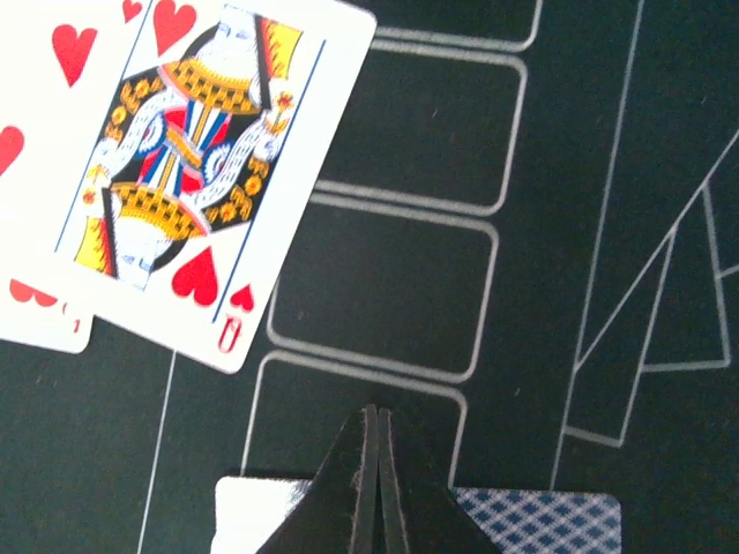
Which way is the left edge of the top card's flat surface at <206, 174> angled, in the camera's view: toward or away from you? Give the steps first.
Normal (right, down, forward): (-0.10, -0.01, -1.00)
Result: Away
